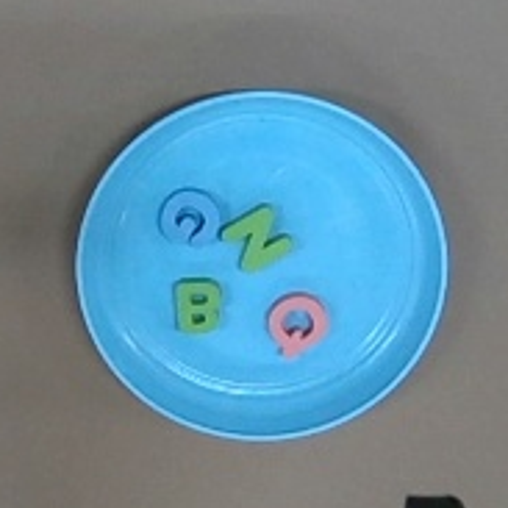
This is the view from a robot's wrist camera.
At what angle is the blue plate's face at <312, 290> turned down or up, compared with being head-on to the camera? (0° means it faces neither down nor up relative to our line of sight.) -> 21° down
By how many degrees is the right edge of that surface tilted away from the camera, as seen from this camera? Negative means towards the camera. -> 5
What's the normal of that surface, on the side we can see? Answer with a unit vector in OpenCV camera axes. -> x=0.03, y=0.33, z=-0.94
